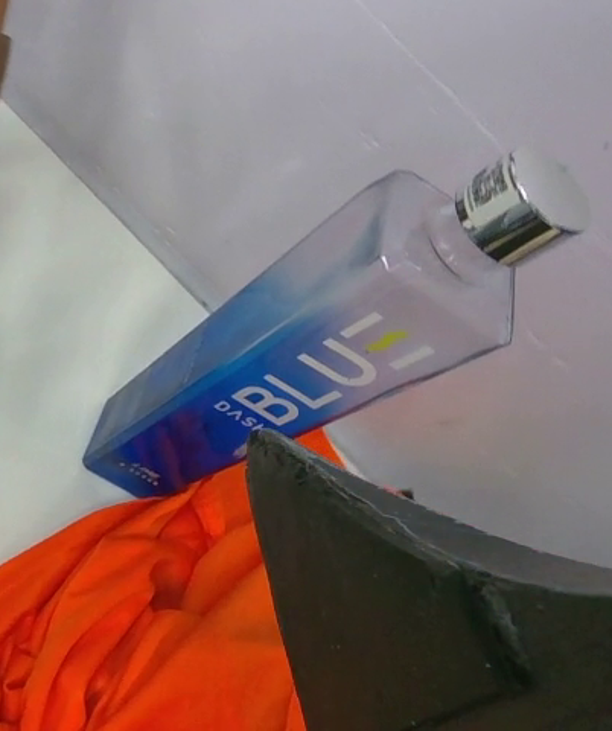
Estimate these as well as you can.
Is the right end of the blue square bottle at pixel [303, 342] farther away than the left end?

Nope.

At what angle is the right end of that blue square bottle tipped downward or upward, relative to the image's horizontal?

31° up.

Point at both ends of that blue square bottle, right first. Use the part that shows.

[576, 181] and [87, 470]

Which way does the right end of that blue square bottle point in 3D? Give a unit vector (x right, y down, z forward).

[0.66, -0.38, -0.65]

